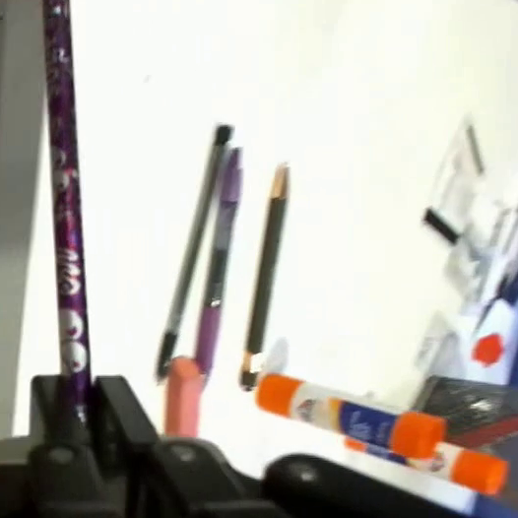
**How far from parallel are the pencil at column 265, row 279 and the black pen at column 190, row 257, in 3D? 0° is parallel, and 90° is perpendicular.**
12 deg.

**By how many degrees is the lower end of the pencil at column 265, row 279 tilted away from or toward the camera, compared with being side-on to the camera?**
9 deg away.

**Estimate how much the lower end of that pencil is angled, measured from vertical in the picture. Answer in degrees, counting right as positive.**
-10

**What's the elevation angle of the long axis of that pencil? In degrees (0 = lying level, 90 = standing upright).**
0 deg.

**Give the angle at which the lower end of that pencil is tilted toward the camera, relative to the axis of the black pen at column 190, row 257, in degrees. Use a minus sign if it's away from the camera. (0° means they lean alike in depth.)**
-11

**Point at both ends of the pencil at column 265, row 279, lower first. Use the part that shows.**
column 246, row 390 and column 284, row 163

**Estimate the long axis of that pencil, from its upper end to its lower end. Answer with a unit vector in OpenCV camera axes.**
(-0.13, 0.98, 0.13)

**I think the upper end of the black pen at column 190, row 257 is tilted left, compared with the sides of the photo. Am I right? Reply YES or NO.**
NO

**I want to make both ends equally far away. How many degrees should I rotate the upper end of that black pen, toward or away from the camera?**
Turn it 3 deg toward the camera.

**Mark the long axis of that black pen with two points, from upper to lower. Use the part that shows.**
column 224, row 125 and column 159, row 381

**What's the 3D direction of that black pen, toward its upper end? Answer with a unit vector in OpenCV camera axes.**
(0.22, -0.97, 0.06)

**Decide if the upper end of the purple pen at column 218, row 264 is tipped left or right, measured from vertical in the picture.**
Right.

